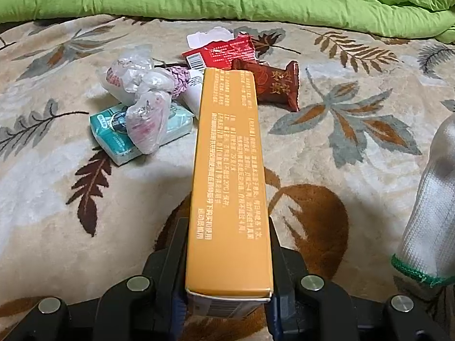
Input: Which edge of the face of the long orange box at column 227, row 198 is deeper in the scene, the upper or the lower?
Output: Upper
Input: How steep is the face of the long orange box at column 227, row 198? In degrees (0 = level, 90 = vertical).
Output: 7°
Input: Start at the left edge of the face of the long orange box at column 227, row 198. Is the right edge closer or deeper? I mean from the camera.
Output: Deeper
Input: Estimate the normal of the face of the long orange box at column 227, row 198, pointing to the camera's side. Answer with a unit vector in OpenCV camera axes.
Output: x=0.14, y=-0.58, z=-0.80
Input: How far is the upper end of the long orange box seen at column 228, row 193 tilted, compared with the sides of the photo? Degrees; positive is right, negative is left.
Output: 0
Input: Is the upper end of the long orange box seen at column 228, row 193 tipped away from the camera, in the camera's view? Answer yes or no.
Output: Yes
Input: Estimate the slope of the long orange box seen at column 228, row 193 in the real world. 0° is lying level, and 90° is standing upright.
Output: 6°
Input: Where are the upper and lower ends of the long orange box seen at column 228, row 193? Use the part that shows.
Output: column 227, row 67 and column 229, row 317
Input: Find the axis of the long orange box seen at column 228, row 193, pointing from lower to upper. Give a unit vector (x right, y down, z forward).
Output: x=-0.01, y=-0.81, z=0.59
